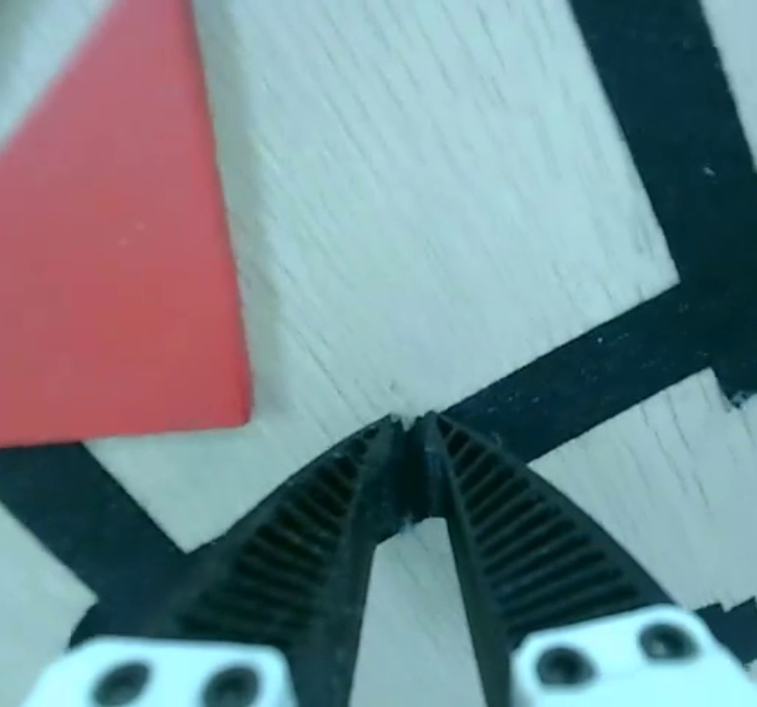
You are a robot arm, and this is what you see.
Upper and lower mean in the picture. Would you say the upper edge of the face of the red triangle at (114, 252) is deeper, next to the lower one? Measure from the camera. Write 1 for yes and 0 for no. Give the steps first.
Normal (right, down, forward): x=0.00, y=0.39, z=-0.92
Result: 0
